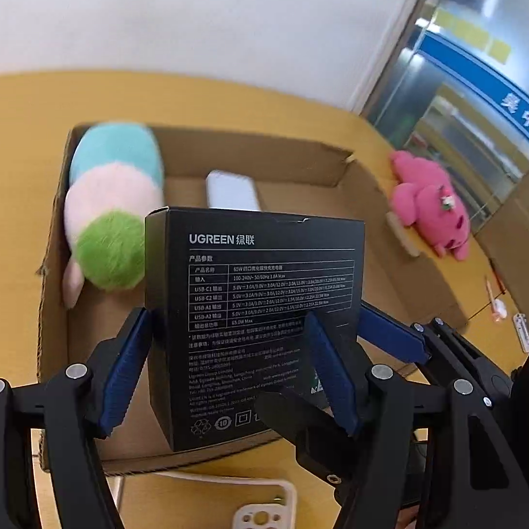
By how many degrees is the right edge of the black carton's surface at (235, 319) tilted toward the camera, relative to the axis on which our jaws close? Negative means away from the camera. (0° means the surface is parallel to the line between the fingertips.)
-25
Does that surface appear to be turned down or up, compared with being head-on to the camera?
down
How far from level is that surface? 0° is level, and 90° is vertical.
44 degrees
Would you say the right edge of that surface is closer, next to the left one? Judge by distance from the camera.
no
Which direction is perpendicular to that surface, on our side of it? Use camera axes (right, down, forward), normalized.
x=0.54, y=0.14, z=-0.83
